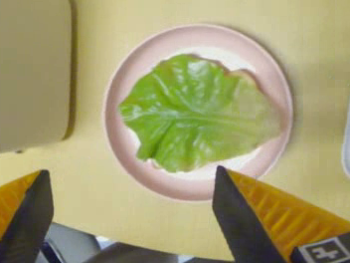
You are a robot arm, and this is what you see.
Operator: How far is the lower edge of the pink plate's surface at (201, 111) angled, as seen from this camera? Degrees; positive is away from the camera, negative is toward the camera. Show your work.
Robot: Normal (right, down, forward): x=-0.29, y=0.19, z=-0.94
Result: 7
